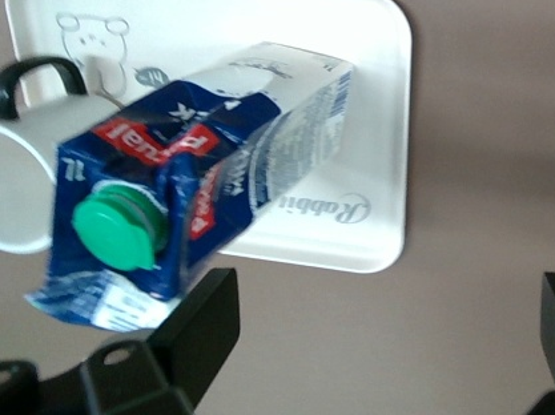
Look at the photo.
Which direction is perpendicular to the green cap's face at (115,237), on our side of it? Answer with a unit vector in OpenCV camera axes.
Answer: (-0.43, 0.51, -0.75)
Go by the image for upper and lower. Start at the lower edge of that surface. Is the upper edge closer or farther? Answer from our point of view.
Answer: Closer
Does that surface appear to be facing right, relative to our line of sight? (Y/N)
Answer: N
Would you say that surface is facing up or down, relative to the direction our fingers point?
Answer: Down
